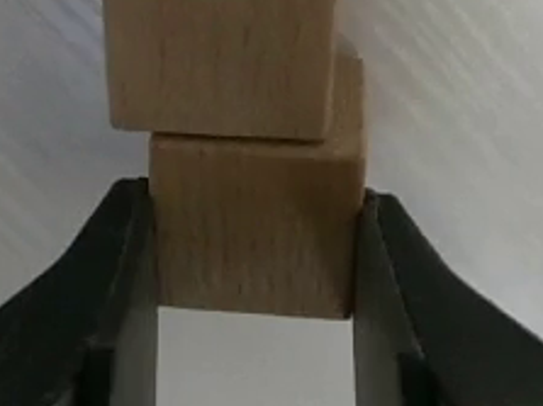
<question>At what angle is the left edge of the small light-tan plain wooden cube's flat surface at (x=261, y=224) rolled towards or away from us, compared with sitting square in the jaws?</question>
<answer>5 degrees away from us</answer>
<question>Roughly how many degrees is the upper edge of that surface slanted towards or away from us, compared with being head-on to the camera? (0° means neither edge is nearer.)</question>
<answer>35 degrees towards us</answer>
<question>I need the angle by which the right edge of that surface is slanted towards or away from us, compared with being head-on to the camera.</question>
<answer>7 degrees towards us</answer>
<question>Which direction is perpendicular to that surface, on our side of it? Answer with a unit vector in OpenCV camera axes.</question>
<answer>[-0.09, 0.56, -0.83]</answer>
